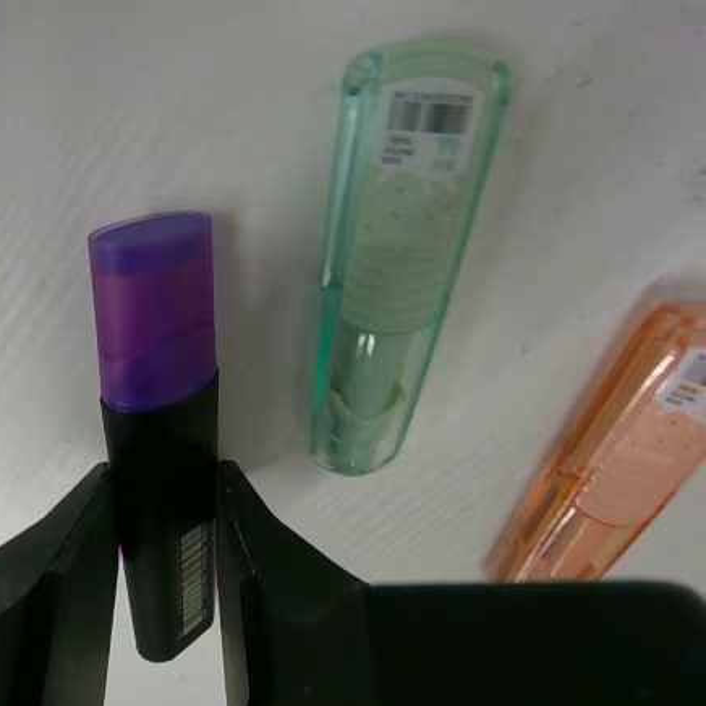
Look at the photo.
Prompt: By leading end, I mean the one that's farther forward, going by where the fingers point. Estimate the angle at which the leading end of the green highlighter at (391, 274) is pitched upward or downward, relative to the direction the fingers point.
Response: Up by 70 degrees.

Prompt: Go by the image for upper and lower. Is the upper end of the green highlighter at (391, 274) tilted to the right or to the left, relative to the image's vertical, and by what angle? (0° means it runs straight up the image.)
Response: Right by 11 degrees.

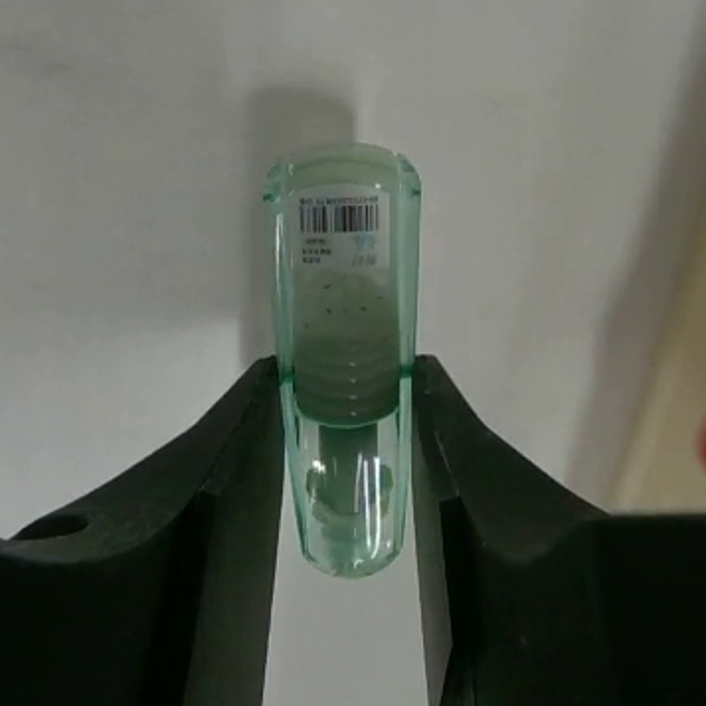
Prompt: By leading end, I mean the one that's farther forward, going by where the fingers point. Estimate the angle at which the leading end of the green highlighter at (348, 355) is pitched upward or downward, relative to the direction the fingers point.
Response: Up by 51 degrees.

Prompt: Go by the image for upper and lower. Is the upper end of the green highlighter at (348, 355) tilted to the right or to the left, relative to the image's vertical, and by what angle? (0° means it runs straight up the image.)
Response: 0 degrees.

